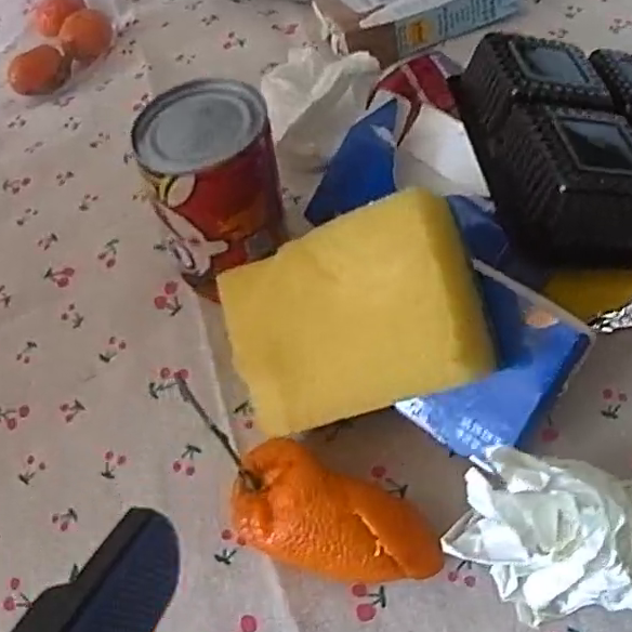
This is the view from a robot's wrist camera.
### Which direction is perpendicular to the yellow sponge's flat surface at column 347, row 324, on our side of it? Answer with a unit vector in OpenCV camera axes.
[-0.57, 0.06, -0.82]

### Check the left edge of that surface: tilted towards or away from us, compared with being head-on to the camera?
Away

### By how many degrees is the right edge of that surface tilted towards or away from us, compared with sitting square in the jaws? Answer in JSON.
{"direction": "towards", "degrees": 24}

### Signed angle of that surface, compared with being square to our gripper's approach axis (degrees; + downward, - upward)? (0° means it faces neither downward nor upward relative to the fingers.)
-10

